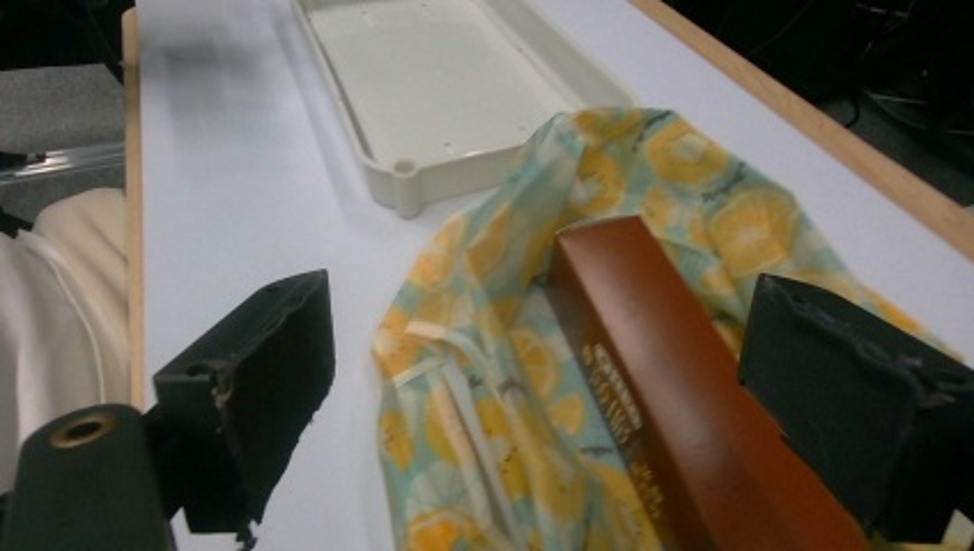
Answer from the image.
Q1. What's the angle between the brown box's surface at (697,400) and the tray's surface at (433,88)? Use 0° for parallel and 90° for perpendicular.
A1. 3 degrees.

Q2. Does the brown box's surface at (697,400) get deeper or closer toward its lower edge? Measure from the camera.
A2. Closer.

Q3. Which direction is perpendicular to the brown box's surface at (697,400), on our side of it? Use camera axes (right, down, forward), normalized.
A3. (0.01, -0.61, -0.79)

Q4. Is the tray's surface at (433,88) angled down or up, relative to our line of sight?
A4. Up.

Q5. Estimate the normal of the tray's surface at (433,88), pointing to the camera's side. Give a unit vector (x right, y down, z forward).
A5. (0.06, -0.63, -0.78)

